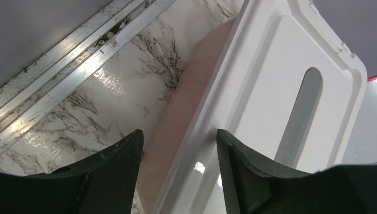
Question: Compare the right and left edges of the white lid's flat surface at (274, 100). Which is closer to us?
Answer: The left edge.

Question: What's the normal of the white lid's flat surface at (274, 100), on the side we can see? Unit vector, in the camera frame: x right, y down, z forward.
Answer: [0.40, 0.01, -0.92]

